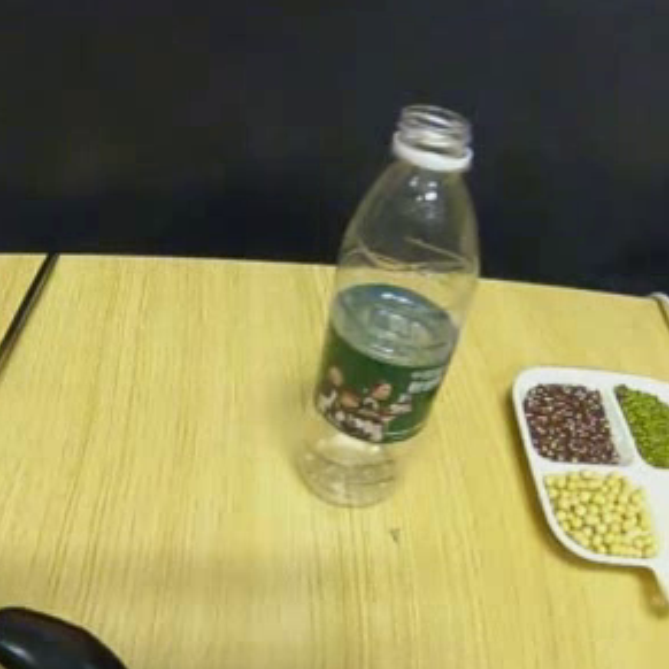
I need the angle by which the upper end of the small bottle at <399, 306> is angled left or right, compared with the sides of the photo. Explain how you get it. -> Ends: upper <438, 107>; lower <334, 502>
Result: 15 deg right
